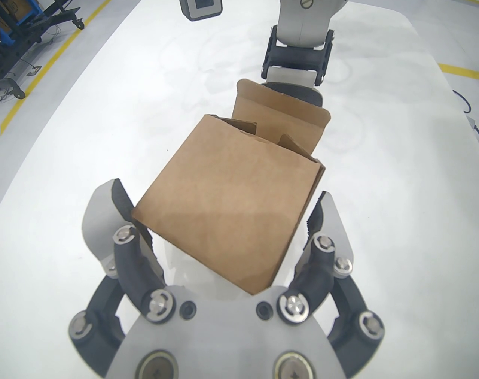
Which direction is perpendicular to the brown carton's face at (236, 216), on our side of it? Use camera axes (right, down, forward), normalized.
x=0.12, y=-0.28, z=-0.95
